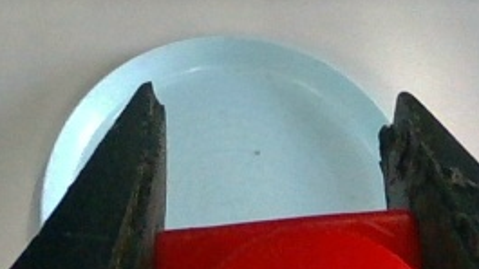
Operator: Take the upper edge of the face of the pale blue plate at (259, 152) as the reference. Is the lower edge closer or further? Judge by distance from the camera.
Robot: Closer
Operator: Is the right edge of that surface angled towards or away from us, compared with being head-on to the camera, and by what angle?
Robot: Away by 6°
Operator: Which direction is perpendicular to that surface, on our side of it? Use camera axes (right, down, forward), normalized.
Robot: (0.07, -0.52, -0.85)
